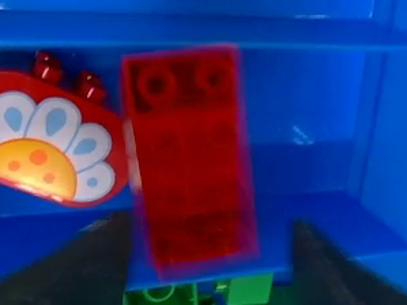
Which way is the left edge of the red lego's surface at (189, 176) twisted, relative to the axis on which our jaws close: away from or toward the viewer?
Toward.

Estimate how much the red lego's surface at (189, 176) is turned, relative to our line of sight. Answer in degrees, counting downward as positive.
11

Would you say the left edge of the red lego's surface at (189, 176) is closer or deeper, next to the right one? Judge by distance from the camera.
Closer.

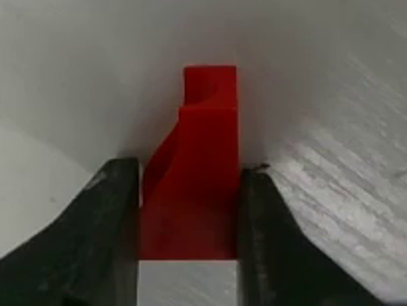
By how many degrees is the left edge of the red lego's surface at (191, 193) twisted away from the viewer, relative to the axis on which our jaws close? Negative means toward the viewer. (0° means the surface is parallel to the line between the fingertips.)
4

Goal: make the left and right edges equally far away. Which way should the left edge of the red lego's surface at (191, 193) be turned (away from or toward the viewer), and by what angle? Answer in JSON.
{"turn": "toward", "degrees": 7}

